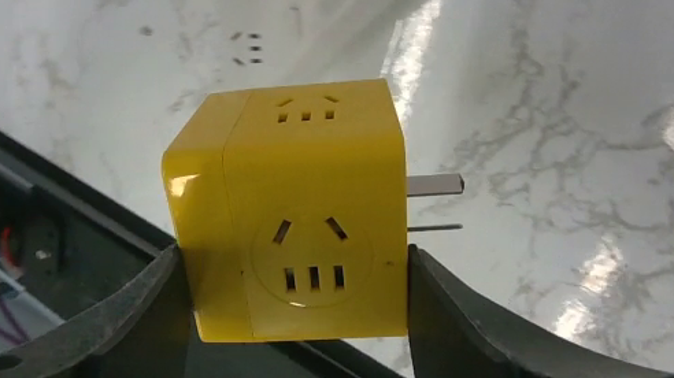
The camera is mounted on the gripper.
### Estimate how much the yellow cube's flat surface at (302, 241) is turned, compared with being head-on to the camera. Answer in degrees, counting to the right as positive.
-4

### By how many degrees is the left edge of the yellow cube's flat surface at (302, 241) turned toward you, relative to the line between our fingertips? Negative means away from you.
-3

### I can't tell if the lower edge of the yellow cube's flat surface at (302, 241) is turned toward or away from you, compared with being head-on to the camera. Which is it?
away

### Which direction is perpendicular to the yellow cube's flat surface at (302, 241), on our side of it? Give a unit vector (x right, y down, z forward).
[0.00, 0.36, -0.93]

